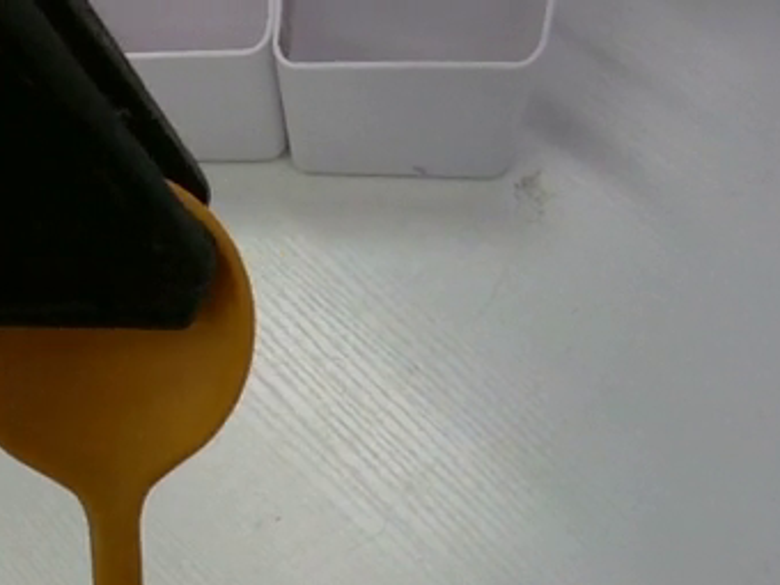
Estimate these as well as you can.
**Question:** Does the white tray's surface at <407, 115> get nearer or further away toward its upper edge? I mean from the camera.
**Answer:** Nearer.

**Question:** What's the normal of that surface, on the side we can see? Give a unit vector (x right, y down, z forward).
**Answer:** [-0.10, 0.90, -0.42]

